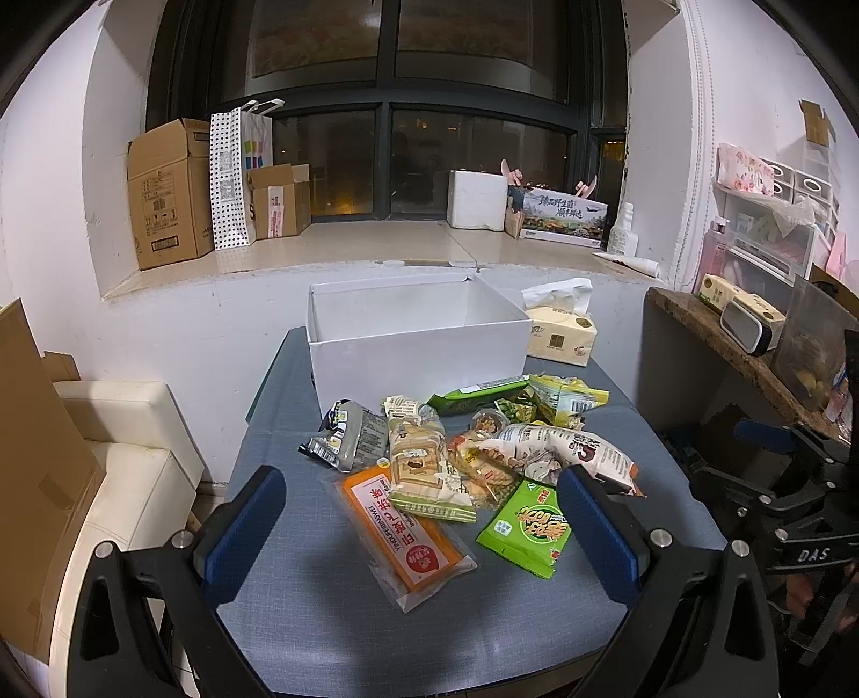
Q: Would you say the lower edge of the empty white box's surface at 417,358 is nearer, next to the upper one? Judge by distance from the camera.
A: No
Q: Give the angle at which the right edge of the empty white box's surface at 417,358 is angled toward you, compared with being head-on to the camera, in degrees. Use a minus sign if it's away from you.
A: -19
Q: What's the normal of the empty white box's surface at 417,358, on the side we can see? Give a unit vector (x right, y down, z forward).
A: [0.31, 0.50, -0.81]
